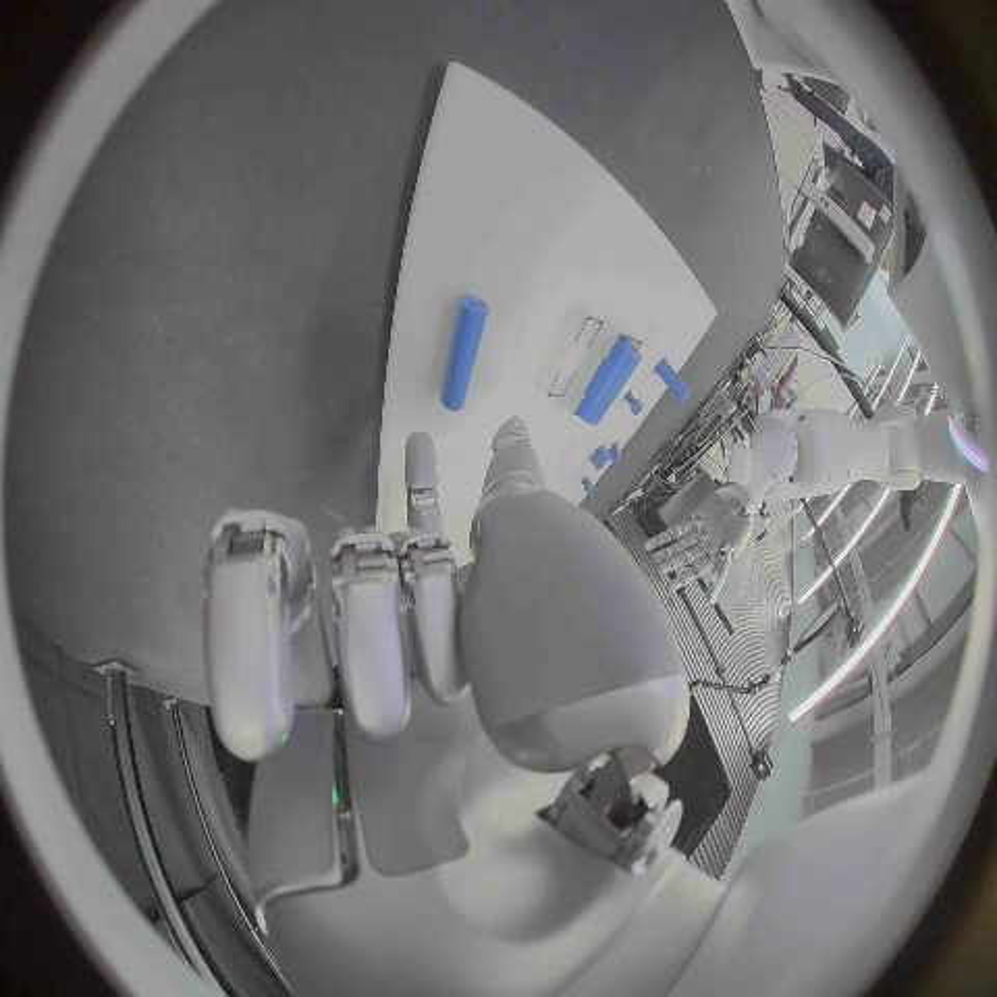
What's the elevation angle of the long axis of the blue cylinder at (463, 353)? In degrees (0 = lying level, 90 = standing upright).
2°
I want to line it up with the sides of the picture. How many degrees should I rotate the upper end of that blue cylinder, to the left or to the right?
turn it to the left by 13°
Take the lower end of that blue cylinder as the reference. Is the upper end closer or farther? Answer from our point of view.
closer
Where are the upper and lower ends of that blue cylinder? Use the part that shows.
(476, 297) and (450, 409)
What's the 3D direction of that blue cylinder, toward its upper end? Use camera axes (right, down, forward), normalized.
x=0.31, y=-0.54, z=-0.78
